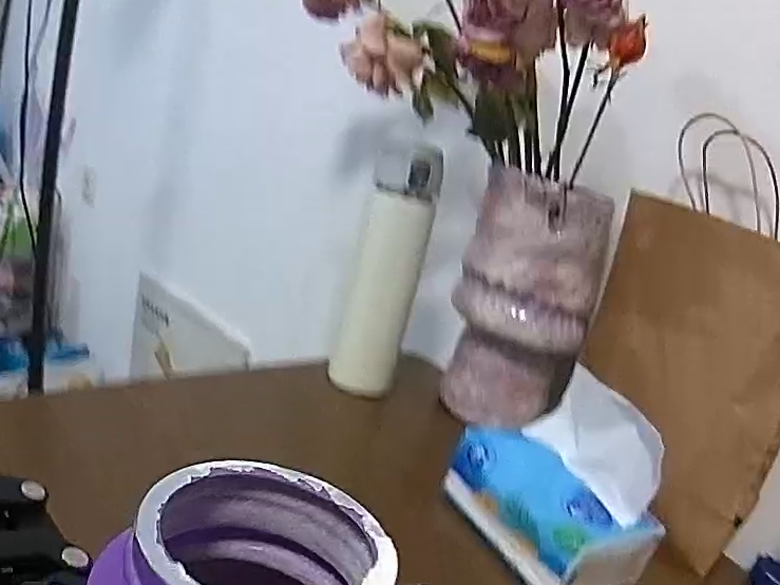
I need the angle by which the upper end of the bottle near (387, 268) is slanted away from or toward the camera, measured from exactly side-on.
toward by 13 degrees
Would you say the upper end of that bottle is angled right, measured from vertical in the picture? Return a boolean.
true
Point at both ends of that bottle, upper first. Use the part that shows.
(416, 142) and (356, 394)
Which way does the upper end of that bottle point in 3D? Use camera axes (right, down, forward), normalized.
(0.24, -0.94, -0.25)
